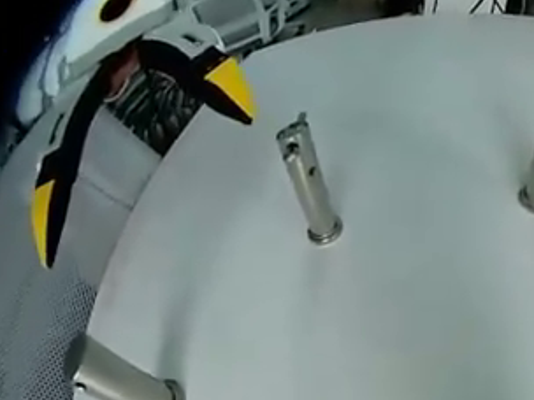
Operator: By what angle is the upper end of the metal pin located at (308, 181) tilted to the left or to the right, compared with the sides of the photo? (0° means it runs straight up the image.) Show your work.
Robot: Ends: upper (288, 119); lower (330, 243)
Result: 19 degrees to the left
